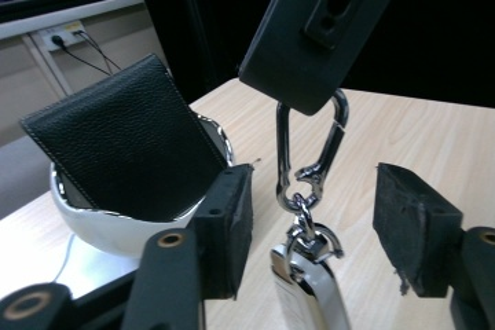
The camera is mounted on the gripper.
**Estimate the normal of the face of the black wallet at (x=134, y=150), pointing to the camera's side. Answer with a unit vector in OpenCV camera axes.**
x=0.39, y=0.10, z=-0.91

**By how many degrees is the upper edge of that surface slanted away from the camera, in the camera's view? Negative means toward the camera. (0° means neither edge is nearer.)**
-3

